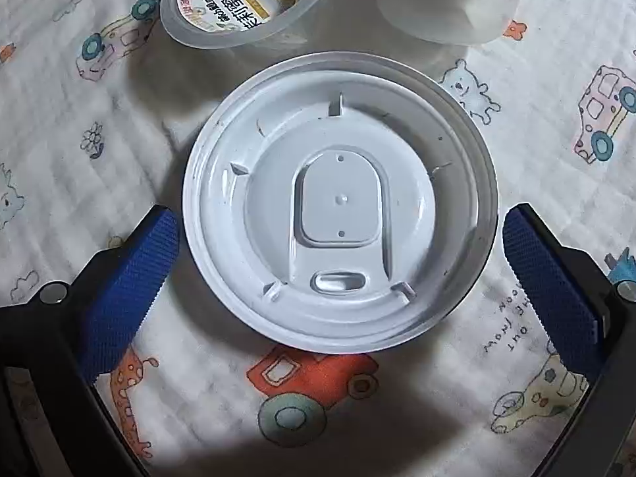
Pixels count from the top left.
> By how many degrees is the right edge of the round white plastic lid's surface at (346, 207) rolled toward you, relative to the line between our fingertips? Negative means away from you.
1
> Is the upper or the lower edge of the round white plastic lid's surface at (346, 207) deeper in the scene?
Upper
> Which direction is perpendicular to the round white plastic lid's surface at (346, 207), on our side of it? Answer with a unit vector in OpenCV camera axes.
[-0.05, -0.10, -0.99]
